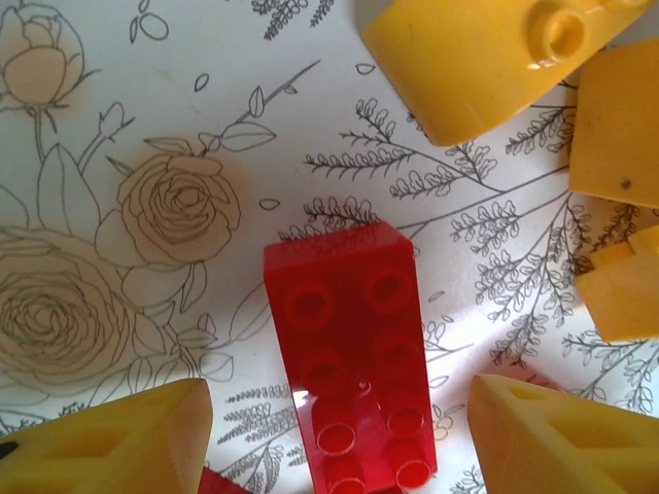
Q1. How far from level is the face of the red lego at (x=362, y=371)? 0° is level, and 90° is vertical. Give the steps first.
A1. Normal (right, down, forward): x=0.09, y=0.29, z=-0.95
Up: x=0.14, y=0.27, z=-0.95
Result: 3 degrees

